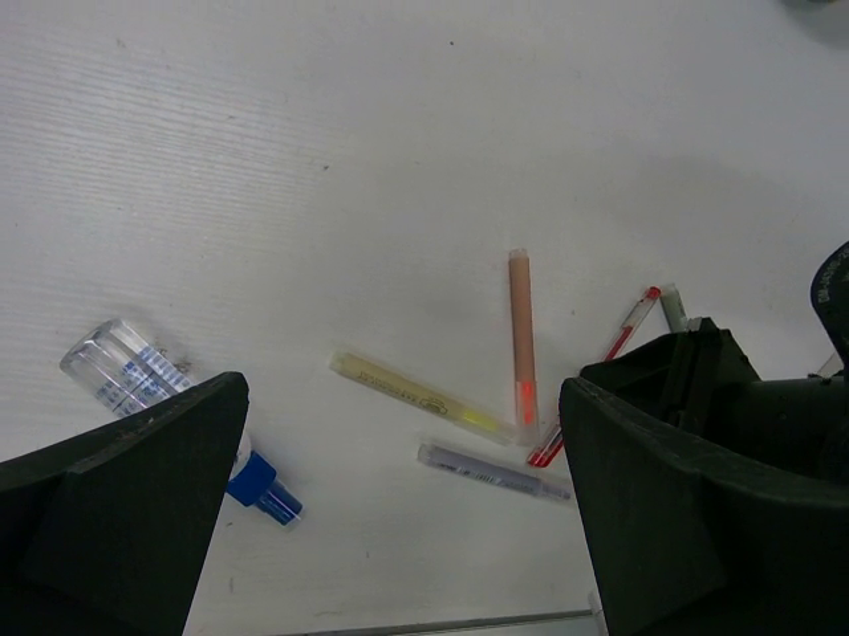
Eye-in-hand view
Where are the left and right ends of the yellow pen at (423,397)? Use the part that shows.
(332,357) and (515,437)
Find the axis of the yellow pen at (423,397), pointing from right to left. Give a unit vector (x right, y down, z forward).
[-0.85, -0.42, -0.32]
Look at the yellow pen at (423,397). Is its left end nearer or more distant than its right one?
nearer
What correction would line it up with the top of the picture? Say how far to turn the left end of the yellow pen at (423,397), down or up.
turn it down by 24 deg
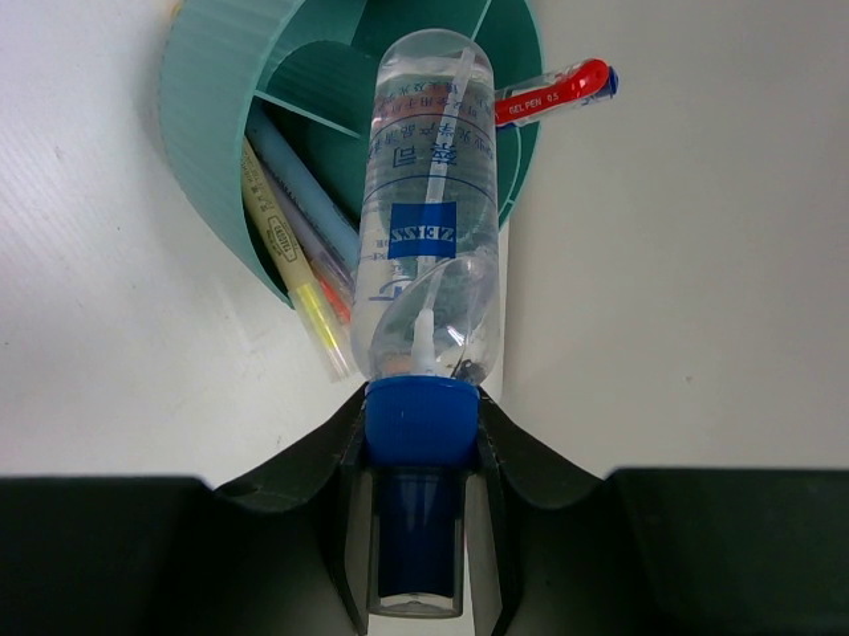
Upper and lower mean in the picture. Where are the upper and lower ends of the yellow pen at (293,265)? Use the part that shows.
(233,144) and (348,375)
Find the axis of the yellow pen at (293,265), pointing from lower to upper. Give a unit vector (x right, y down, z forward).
[-0.38, -0.87, -0.30]
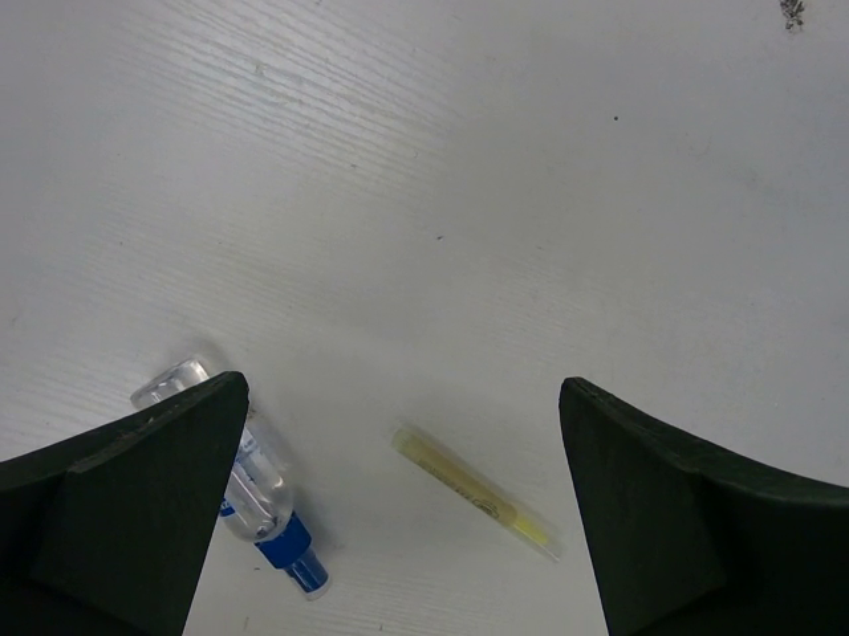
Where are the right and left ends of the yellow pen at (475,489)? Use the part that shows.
(561,553) and (397,430)
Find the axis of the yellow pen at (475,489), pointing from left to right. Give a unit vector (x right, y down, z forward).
[0.75, 0.62, 0.23]
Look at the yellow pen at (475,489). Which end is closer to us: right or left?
left
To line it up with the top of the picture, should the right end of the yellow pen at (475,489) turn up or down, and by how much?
turn it up by 37 deg
